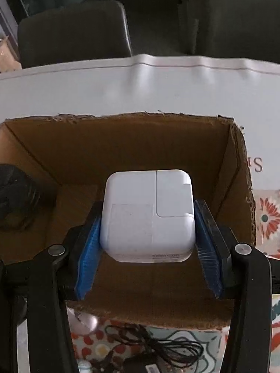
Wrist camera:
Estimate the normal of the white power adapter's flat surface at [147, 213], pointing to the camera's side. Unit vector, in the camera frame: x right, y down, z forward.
[-0.08, -0.44, -0.89]
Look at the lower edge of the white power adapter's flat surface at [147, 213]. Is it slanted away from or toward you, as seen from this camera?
Toward.
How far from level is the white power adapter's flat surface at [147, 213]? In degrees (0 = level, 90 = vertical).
6 degrees.
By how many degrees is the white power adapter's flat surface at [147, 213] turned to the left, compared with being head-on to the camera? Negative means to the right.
3
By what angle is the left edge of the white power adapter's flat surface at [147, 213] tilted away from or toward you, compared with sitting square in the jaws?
3 degrees away.
